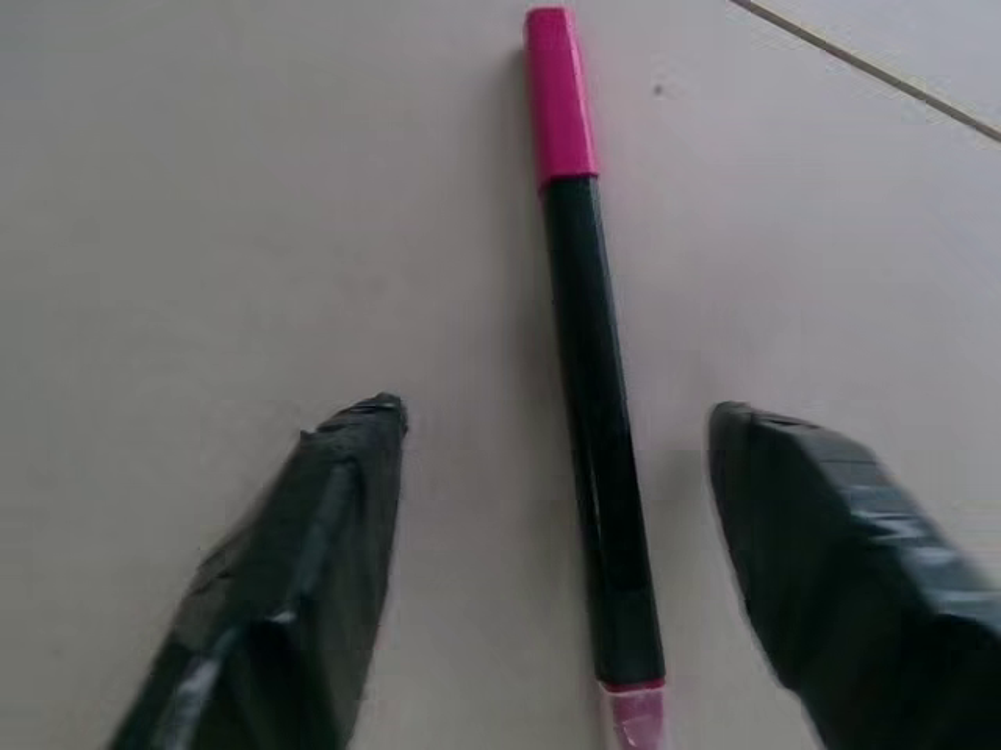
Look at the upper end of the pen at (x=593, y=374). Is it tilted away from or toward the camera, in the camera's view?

Away

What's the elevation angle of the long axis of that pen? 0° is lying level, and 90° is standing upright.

0°

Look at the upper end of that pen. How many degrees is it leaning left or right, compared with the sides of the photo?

7° left

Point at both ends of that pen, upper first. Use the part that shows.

(x=546, y=6) and (x=639, y=749)

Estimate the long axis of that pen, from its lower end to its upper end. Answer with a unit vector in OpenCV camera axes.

[-0.10, -0.98, 0.17]

